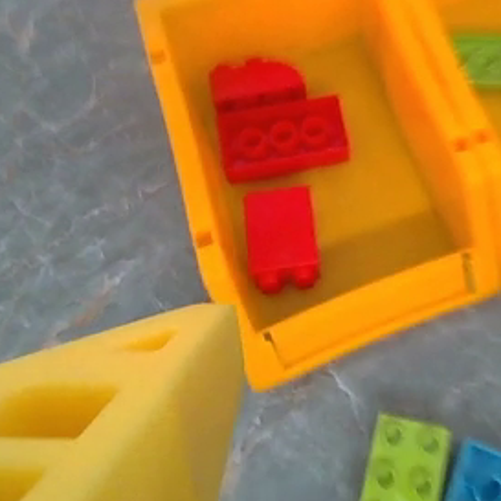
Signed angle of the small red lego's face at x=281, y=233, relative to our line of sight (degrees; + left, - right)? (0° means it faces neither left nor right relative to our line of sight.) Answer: 3
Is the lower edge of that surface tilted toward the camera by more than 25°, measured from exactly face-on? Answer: No
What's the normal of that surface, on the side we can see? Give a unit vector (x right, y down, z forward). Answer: [-0.10, -0.24, -0.97]
